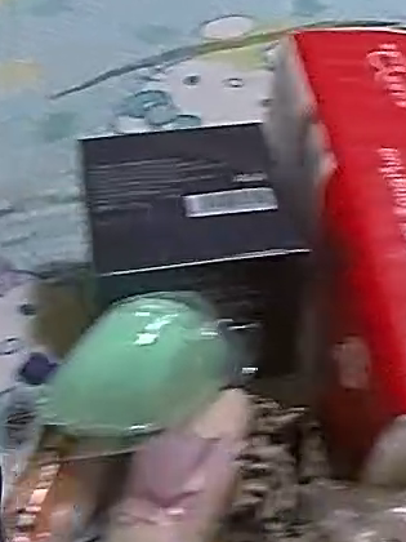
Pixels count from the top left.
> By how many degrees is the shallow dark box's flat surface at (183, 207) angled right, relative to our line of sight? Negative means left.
0
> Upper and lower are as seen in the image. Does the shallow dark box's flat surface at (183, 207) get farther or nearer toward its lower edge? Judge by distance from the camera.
nearer
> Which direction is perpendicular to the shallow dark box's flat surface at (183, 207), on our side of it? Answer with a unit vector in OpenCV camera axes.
x=0.02, y=-0.65, z=-0.76
